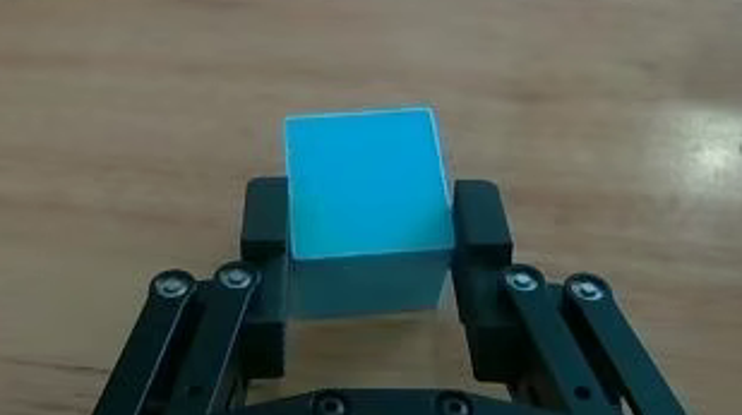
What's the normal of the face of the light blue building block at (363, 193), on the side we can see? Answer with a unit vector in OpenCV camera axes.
(0.02, -0.51, -0.86)
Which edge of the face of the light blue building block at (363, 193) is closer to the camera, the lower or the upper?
the lower edge
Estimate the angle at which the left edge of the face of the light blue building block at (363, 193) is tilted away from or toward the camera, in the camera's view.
toward the camera by 1 deg
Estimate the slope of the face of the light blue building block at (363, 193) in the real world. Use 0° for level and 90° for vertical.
5 deg
